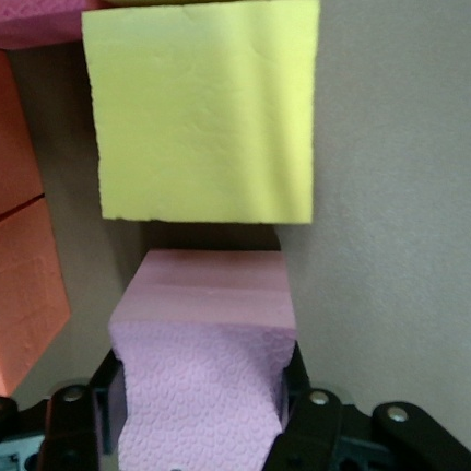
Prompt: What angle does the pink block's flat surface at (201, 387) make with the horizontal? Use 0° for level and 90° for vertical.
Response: 7°

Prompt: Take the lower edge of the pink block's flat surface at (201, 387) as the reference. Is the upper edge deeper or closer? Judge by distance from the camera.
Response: Closer

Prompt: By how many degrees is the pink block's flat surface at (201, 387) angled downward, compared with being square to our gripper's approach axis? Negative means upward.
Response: 7

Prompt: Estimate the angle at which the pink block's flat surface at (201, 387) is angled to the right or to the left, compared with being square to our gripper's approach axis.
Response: 2° to the left

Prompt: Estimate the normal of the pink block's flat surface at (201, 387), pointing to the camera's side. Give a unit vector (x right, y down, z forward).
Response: [-0.02, 0.25, -0.97]

